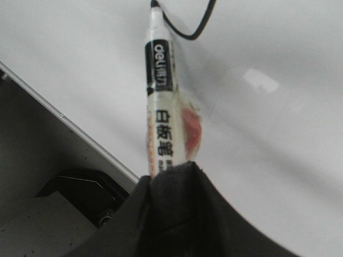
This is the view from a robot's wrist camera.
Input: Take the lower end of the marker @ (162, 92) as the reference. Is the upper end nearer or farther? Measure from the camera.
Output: Farther
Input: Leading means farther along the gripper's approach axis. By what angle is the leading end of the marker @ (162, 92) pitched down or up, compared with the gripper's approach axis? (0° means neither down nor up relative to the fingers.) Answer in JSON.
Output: {"direction": "up", "degrees": 47}
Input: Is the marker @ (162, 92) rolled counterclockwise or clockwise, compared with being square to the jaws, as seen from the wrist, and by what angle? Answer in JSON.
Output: {"direction": "counterclockwise", "degrees": 5}
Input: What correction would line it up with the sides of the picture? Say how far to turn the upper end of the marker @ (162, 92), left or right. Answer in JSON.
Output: {"turn": "right", "degrees": 5}
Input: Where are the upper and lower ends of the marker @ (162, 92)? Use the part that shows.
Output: (155, 0) and (169, 176)
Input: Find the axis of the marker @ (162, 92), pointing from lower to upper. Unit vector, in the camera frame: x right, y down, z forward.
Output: x=-0.09, y=-0.93, z=0.35
